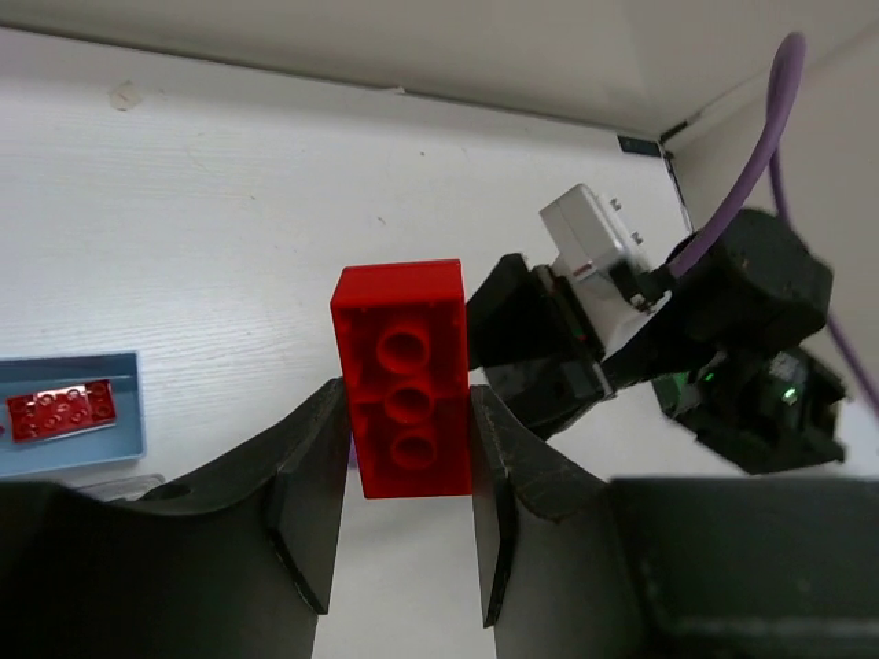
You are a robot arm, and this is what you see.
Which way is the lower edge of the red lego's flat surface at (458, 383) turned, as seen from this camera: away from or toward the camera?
away from the camera
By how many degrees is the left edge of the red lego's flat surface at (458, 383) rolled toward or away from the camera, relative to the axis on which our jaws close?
1° toward the camera
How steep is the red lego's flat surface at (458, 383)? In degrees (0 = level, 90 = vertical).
52°
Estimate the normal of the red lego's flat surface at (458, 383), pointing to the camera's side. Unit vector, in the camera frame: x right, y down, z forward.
[0.02, 0.45, -0.89]
